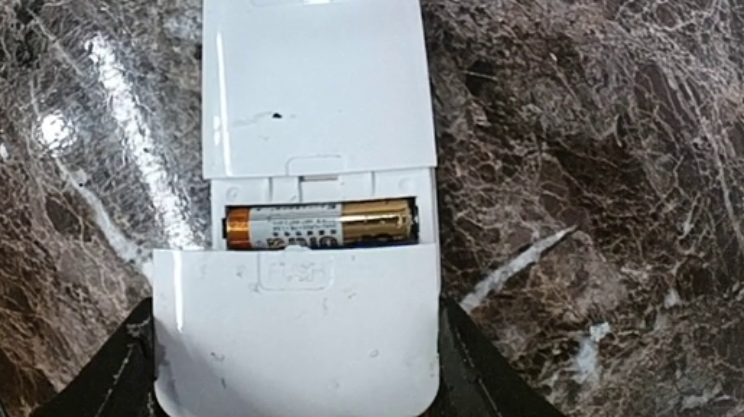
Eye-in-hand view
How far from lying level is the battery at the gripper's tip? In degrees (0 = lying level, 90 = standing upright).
0°
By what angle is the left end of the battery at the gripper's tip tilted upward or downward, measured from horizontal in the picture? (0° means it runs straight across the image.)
down by 3°
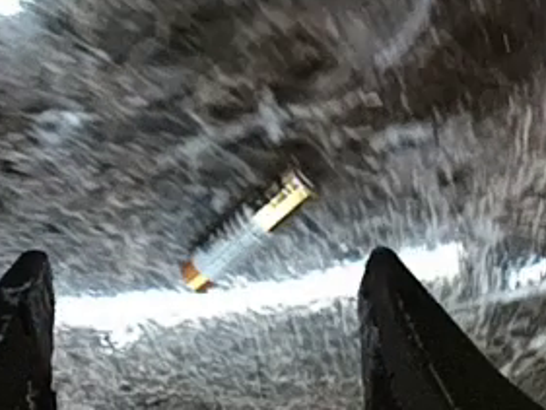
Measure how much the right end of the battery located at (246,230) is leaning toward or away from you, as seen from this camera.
toward by 28°
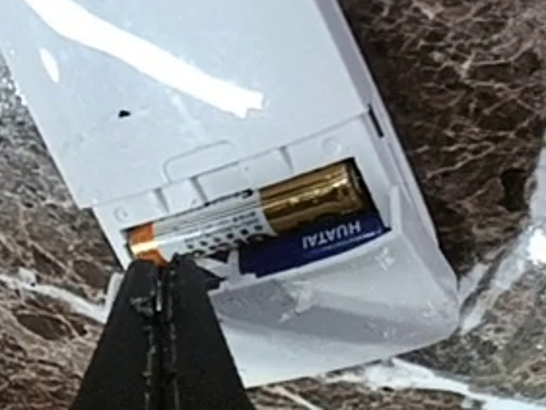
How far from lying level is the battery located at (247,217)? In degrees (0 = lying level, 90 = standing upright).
1°
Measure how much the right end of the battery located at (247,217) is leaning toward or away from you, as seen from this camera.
toward by 24°
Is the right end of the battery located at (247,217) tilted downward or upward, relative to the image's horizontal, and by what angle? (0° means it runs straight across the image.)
up by 17°
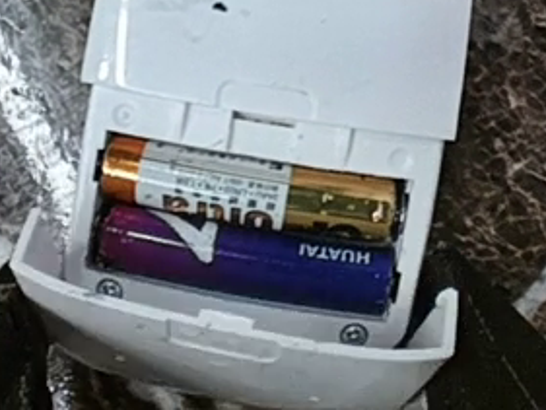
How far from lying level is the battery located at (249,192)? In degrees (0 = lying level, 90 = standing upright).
1°
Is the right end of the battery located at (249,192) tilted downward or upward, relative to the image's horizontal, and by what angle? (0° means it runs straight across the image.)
down by 10°
